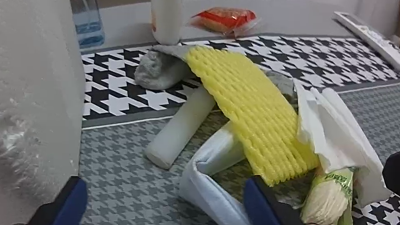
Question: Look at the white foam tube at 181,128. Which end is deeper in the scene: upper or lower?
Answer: upper

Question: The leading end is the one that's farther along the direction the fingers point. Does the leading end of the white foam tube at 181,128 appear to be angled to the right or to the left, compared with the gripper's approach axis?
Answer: right

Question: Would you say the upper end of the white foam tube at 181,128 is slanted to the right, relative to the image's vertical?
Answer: yes

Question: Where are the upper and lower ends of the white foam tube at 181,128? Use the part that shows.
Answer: 209,92 and 154,164

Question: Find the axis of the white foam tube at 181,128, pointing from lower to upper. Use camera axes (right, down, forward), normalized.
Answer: x=0.44, y=-0.61, z=0.66

